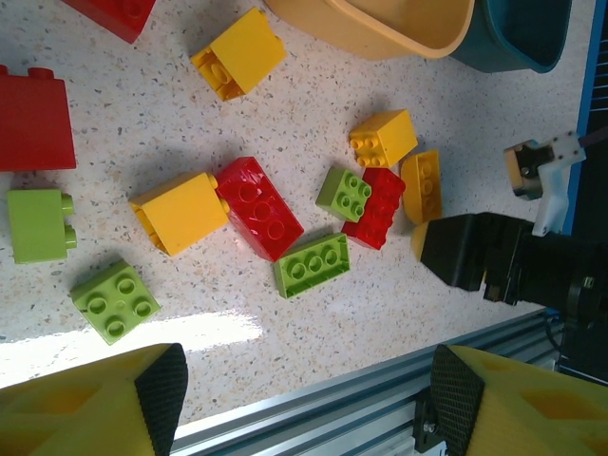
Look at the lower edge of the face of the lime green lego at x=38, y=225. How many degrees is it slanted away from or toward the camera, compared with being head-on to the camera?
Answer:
Away by 6 degrees
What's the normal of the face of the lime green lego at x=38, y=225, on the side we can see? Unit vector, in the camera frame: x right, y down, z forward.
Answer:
(0.58, 0.12, -0.81)
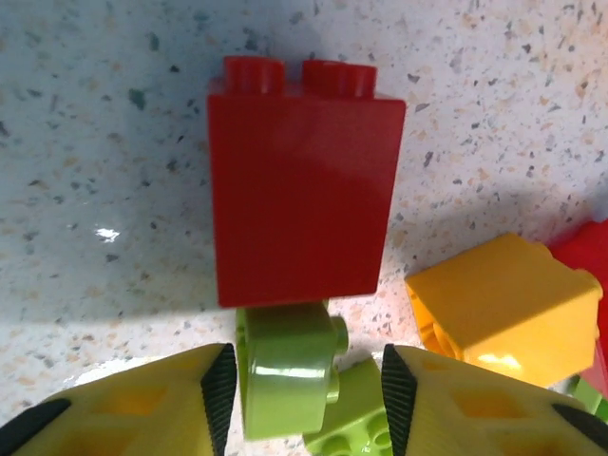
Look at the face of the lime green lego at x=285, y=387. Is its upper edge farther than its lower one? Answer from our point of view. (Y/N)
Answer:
N
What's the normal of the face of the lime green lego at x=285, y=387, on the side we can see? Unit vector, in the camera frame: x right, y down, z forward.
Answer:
(0.20, 0.43, -0.88)
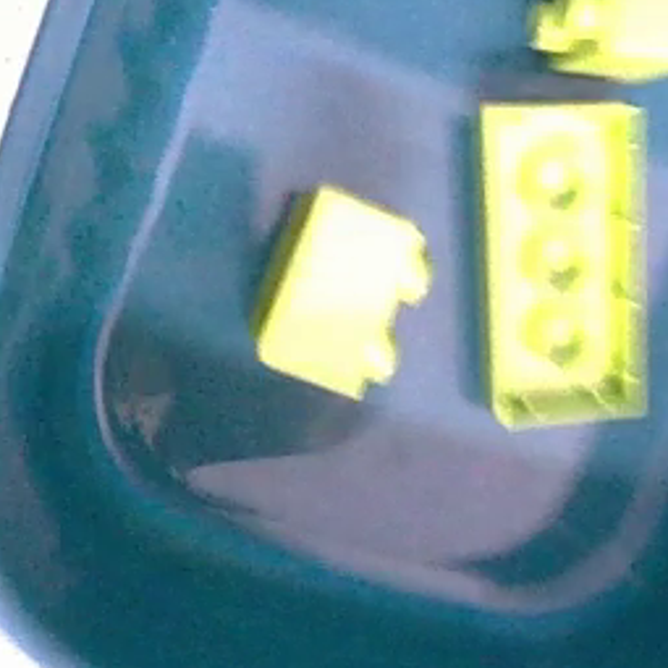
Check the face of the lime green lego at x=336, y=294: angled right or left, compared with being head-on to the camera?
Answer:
Right
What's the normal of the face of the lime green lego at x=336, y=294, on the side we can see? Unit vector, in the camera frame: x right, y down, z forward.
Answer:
(0.14, 0.11, -0.98)
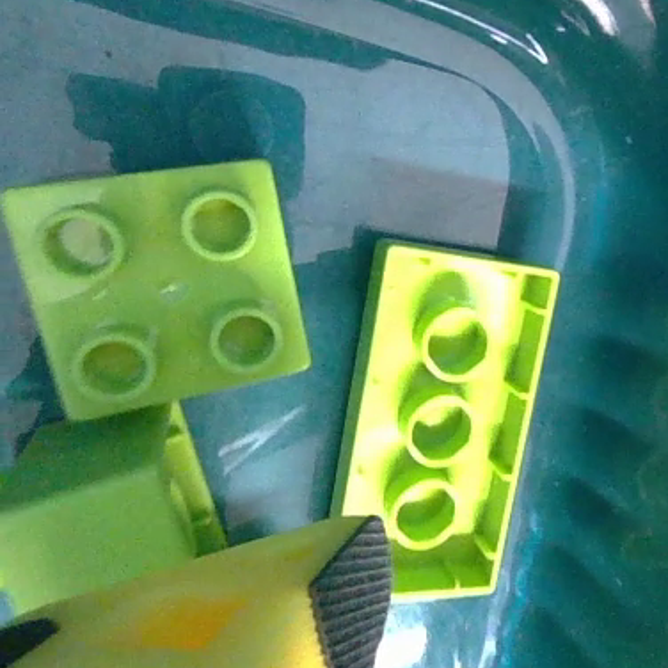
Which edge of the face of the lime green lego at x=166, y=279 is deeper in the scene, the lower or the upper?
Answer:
Lower
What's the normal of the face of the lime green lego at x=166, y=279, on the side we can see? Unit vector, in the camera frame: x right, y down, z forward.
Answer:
(0.12, 0.21, -0.97)
